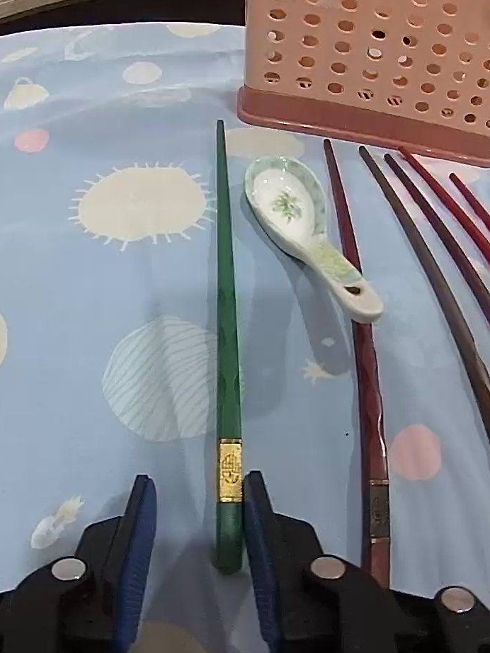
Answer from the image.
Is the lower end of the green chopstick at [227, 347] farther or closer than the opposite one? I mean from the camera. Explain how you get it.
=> Ends: lower [230, 574]; upper [219, 120]
Axis, upper to lower (right, down, forward): [0.04, 0.80, -0.60]
Result: Closer.
